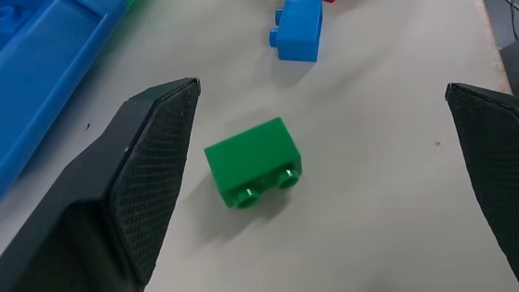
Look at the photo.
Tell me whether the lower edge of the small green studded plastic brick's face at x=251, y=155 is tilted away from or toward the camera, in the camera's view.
toward the camera
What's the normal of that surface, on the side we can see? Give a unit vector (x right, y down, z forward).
x=-0.20, y=-0.46, z=-0.87
